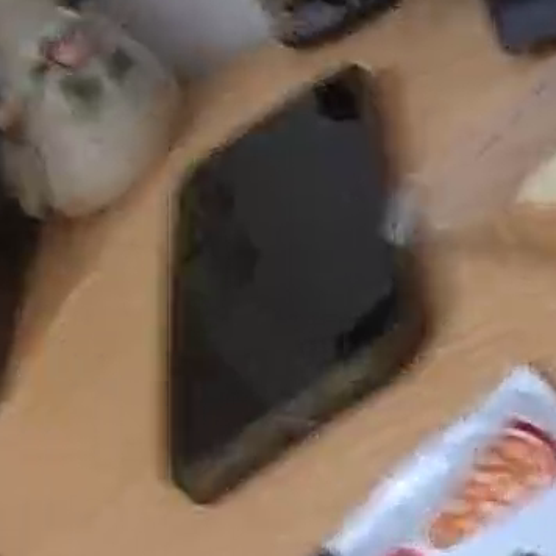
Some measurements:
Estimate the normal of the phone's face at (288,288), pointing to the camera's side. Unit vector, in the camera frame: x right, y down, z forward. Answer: x=-0.55, y=-0.65, z=-0.52
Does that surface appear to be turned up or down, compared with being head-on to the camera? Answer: Up
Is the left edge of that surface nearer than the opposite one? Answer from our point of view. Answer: No
